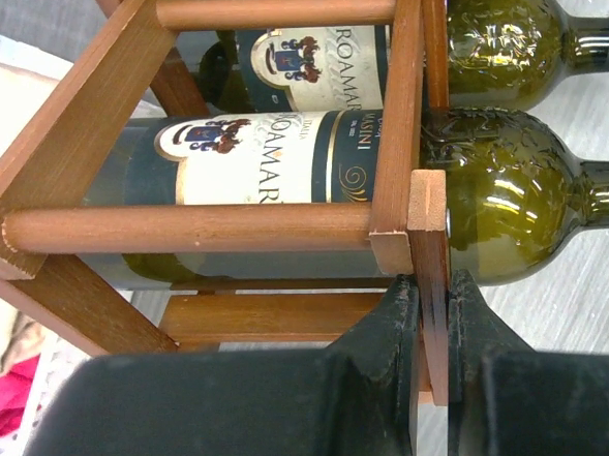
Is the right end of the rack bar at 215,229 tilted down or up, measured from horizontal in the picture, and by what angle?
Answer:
0°
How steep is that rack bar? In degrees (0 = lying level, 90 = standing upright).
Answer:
2°
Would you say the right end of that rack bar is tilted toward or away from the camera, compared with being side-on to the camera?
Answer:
toward the camera
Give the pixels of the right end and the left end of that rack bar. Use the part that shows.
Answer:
370,228 and 2,231
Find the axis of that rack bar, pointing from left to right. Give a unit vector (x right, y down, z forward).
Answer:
(0.94, -0.01, -0.35)
